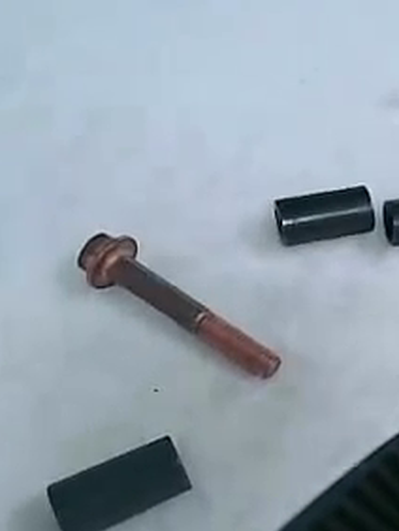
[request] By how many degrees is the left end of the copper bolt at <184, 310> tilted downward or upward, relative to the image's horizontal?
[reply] upward by 33 deg
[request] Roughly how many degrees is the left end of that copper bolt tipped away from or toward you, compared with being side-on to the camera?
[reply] away from me by 27 deg
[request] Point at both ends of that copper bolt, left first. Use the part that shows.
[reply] <84, 244> and <275, 371>
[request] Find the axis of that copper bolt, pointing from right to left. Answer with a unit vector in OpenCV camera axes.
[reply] x=-0.72, y=-0.52, z=0.46
